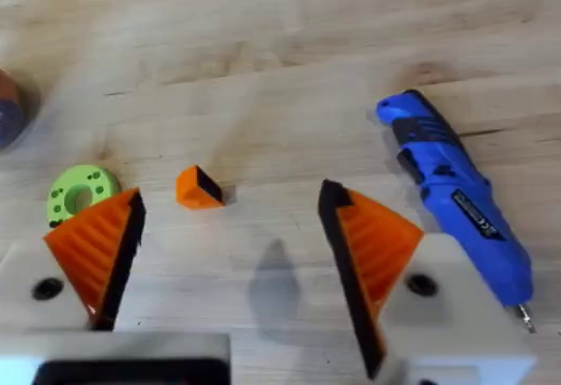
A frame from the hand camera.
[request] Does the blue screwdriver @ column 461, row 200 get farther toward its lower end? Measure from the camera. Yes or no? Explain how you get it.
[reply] Ends: lower column 539, row 330; upper column 396, row 91
Axis, upper to lower (right, down, forward): (0.34, 0.87, -0.34)
Result: no
